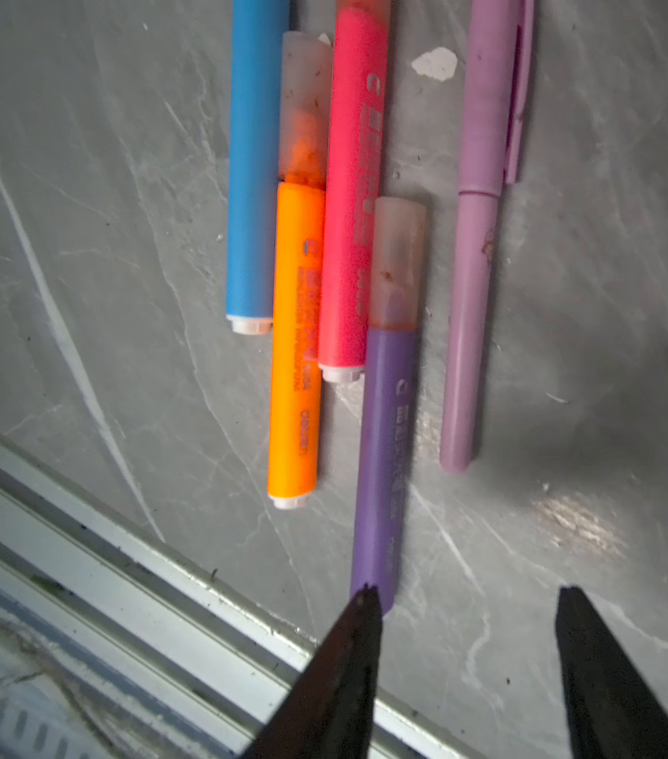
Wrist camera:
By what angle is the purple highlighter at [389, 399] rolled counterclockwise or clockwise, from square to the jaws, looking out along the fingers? CW by 7°
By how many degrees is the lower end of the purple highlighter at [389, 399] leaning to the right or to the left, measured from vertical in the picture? left by 5°
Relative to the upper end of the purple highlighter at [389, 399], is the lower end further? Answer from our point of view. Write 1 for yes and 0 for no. 1
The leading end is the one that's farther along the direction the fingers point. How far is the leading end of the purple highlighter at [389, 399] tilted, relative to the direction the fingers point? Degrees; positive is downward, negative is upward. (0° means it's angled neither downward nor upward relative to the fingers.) -74
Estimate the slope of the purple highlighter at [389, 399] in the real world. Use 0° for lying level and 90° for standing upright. 0°
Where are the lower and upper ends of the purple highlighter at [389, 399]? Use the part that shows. [372, 613] and [407, 199]
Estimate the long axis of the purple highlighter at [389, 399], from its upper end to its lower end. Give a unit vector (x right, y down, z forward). (-0.06, 0.97, 0.23)
